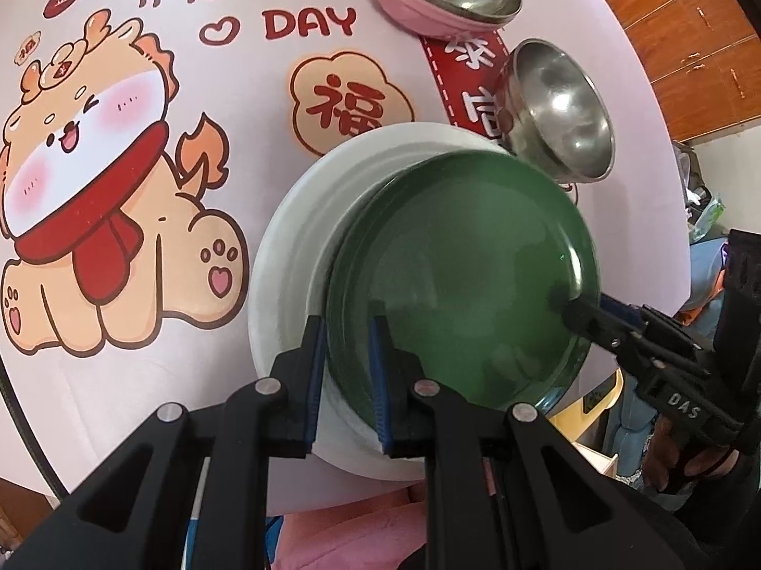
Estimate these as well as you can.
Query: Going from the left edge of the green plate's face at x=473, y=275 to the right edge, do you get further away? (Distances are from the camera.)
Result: yes
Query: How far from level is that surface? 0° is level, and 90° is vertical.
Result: 3 degrees
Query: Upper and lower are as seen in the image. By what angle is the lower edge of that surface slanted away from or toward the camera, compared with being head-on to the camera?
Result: away from the camera by 4 degrees
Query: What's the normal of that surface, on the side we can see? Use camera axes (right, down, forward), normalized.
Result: (0.28, 0.09, -0.96)
